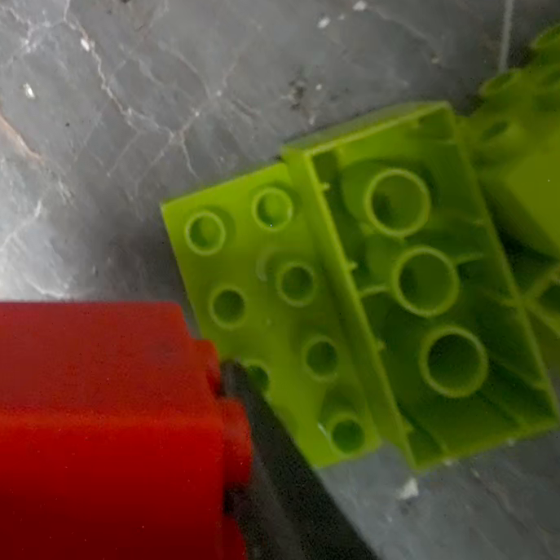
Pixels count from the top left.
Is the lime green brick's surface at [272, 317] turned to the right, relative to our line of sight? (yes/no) yes
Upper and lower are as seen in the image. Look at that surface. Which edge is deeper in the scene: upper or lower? lower
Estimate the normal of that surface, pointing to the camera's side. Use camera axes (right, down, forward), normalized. [0.16, 0.28, -0.95]
